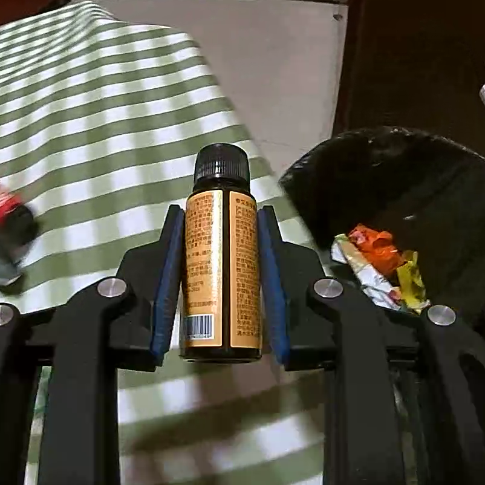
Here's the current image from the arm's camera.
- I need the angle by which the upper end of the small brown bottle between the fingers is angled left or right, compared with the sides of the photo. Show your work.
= Ends: upper (221, 143); lower (223, 362)
Result: Left by 1 degree
